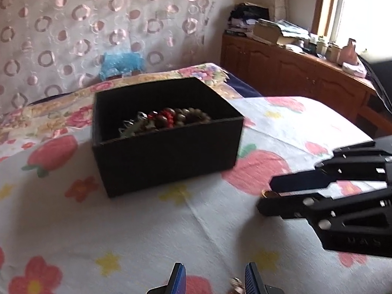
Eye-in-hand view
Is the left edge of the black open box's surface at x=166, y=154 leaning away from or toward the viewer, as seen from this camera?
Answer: toward
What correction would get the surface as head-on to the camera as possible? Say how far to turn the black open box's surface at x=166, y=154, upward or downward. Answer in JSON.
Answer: {"turn": "up", "degrees": 35}
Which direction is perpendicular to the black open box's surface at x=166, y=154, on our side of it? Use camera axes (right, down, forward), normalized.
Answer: x=0.36, y=0.54, z=-0.76
